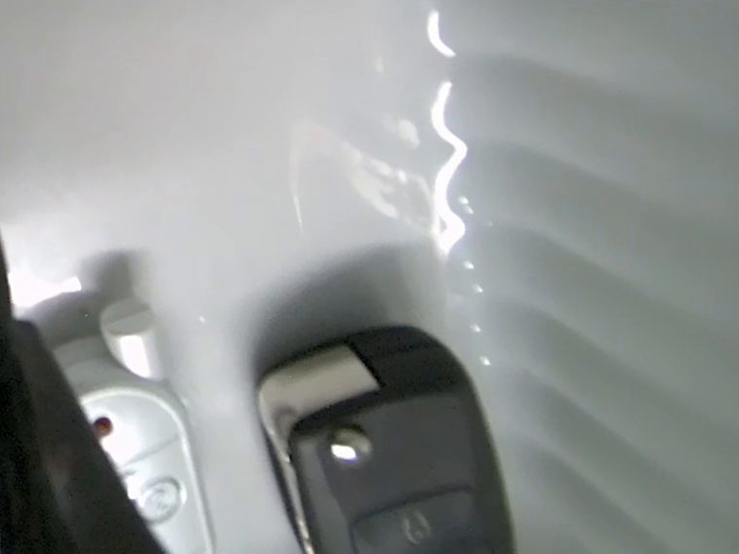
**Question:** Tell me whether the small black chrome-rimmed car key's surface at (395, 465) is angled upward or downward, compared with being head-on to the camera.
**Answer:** Downward.

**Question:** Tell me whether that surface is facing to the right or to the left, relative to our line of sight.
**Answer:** To the right.

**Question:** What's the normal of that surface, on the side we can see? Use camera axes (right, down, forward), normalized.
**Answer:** [0.50, 0.59, -0.63]

